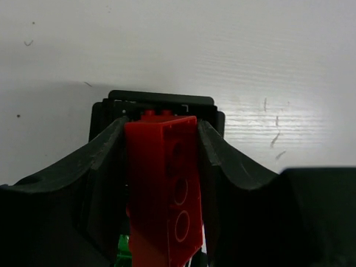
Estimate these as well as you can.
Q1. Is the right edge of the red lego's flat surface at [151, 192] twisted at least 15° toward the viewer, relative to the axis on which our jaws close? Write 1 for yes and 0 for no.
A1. 1

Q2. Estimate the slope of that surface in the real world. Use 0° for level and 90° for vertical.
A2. 36°

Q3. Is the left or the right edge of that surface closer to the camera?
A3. the right edge

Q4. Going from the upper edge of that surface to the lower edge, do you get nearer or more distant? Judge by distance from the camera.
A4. more distant

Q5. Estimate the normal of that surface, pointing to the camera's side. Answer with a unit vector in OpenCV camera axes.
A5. [-0.46, 0.13, -0.88]

